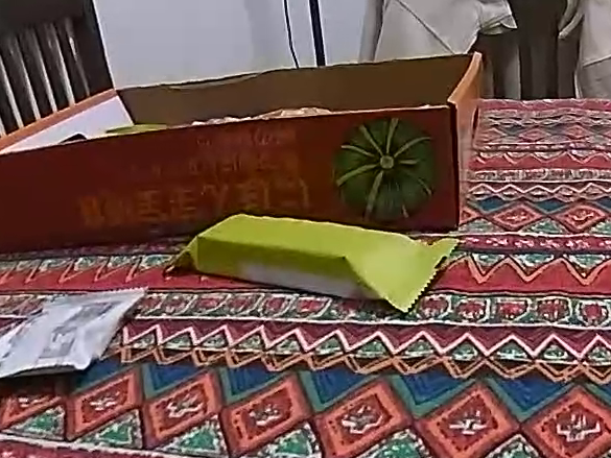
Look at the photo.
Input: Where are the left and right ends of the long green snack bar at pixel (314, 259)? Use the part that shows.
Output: (178, 237) and (451, 282)
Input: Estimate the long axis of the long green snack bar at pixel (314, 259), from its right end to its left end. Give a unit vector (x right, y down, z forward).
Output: (-0.81, -0.11, 0.57)
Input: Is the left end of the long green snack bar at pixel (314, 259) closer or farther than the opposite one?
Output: farther
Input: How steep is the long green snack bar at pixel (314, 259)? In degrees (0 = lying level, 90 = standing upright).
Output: 2°
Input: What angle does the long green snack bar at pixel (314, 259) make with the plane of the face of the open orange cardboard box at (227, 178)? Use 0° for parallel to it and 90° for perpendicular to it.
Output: 20°
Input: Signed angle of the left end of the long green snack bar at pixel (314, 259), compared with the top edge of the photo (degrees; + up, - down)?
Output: 9
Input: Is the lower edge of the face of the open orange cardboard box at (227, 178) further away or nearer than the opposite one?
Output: further away
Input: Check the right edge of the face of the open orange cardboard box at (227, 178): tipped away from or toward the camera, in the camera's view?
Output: toward
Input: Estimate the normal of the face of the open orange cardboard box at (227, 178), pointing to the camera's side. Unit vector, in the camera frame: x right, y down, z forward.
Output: (-0.26, 0.38, -0.89)
